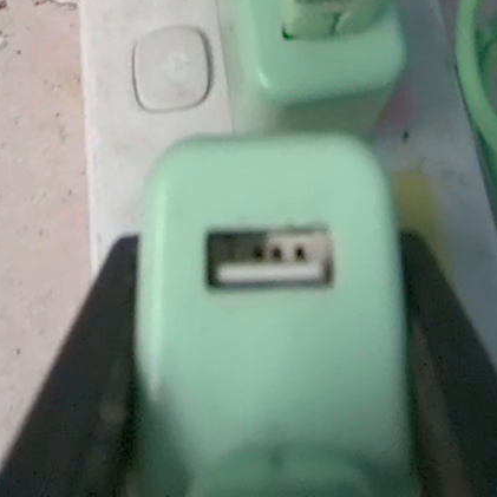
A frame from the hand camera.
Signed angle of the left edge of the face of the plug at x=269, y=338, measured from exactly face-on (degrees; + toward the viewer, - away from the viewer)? 2
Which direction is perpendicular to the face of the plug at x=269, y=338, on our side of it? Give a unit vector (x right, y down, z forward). x=0.02, y=-0.04, z=-1.00
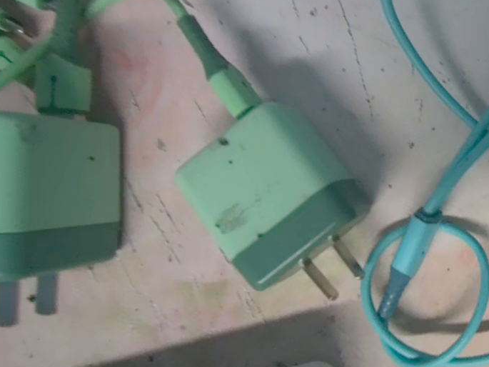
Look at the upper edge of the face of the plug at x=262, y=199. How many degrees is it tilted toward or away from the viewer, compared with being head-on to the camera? 3 deg toward
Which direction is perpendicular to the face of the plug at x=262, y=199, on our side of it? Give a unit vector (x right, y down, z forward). x=-0.48, y=0.02, z=-0.88
